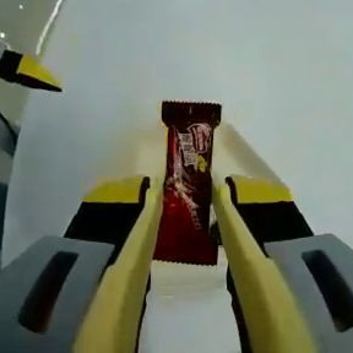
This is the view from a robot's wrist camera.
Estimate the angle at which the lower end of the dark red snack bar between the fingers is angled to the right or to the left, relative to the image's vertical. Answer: To the left by 2 deg
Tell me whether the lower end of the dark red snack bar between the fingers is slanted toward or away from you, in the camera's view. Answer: Toward me
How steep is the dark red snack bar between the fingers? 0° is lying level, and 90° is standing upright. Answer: 2 deg
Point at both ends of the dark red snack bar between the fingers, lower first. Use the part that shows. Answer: [185, 264] and [190, 103]
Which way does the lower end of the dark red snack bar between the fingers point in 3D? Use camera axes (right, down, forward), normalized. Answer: x=-0.05, y=0.95, z=-0.31
